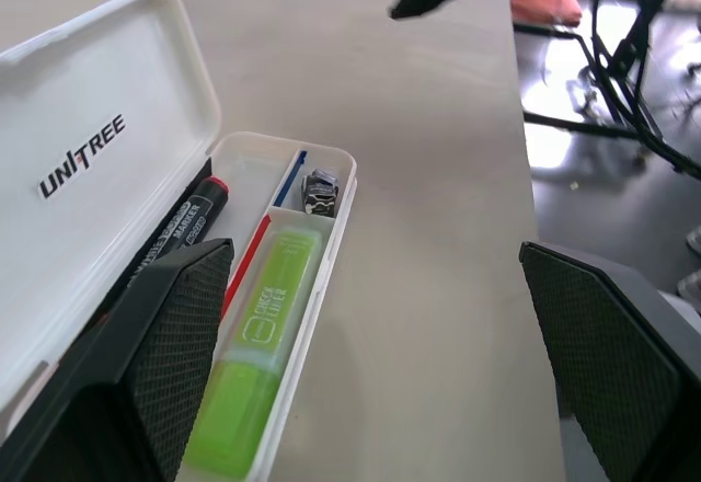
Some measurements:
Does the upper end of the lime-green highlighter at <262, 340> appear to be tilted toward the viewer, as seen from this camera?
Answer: Nope
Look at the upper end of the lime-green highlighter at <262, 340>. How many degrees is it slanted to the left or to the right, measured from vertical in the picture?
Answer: 20 deg right
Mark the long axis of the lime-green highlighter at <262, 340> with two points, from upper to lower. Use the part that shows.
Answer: <302, 227> and <214, 472>
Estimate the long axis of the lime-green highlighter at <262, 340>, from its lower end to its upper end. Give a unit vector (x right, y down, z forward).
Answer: [0.17, -0.70, 0.69]
